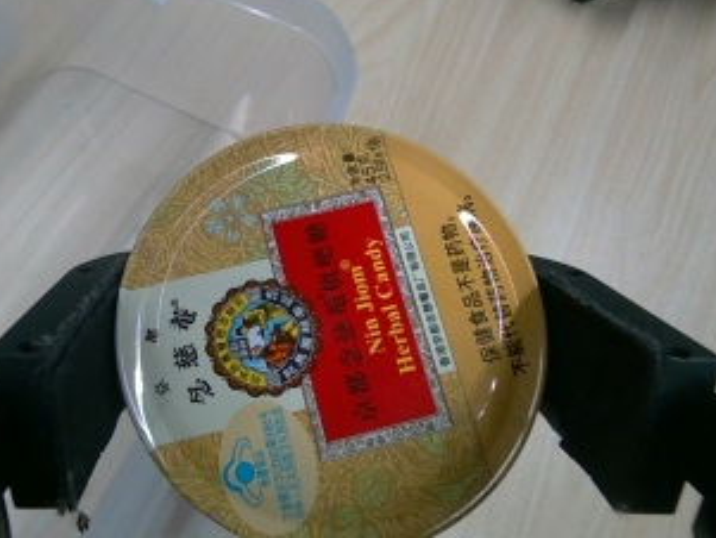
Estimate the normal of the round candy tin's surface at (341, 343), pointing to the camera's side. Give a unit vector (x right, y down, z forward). x=0.18, y=-0.14, z=-0.97
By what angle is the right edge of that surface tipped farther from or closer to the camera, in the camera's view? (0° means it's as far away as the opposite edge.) 8 deg farther
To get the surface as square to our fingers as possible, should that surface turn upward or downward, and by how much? turn it 28 deg down
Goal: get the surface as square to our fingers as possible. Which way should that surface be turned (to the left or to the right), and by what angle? turn it 2 deg left
